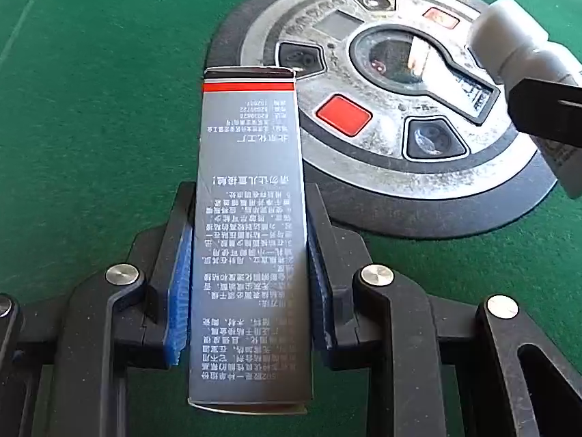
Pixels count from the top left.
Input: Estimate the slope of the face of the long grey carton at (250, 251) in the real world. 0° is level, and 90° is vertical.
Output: 11°
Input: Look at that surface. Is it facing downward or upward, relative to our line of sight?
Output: upward
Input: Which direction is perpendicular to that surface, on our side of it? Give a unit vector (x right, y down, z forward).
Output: x=0.06, y=-0.30, z=-0.95
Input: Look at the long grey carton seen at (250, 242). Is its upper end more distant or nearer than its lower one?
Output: more distant
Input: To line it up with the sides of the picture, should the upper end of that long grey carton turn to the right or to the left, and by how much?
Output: turn it to the left by 1°
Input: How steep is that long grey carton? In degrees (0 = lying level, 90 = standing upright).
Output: 11°
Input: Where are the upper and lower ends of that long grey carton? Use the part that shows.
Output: (252, 67) and (247, 414)
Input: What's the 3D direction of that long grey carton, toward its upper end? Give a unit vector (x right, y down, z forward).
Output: x=-0.03, y=-0.95, z=0.30
